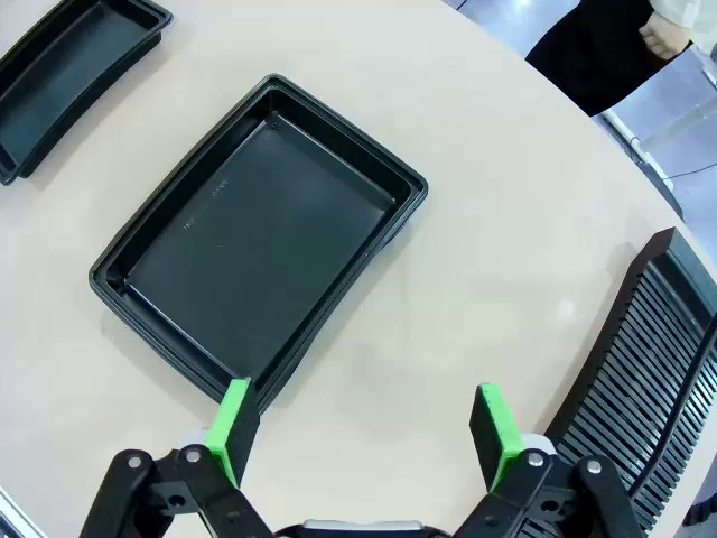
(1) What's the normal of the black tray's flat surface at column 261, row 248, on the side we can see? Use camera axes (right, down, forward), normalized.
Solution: (0.17, -0.17, -0.97)
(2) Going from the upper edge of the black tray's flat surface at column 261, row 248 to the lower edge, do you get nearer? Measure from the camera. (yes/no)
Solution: yes
